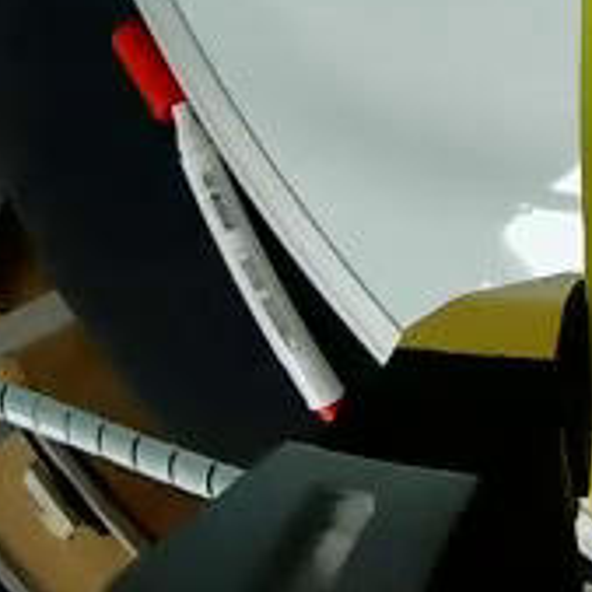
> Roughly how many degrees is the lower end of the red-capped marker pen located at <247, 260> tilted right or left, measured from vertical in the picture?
27 degrees right
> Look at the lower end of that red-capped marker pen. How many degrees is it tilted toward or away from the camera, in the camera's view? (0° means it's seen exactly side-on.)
4 degrees away
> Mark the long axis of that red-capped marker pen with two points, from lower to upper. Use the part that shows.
<332, 410> and <179, 102>
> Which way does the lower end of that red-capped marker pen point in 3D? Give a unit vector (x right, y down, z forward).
[0.45, 0.88, 0.14]
